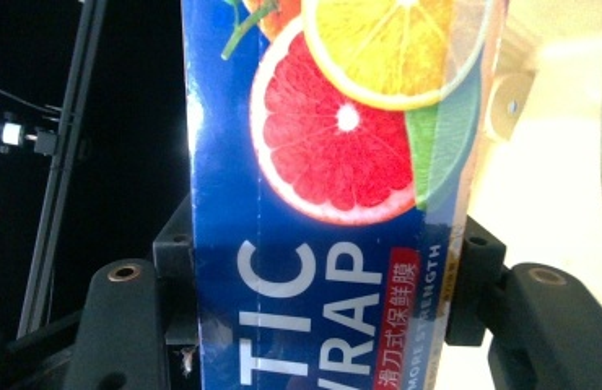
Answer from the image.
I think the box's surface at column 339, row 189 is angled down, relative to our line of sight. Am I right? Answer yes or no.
Yes.
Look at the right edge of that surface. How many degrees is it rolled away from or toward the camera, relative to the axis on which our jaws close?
Toward by 8 degrees.
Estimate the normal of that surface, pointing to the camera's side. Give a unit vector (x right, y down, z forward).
[-0.07, 0.30, -0.95]
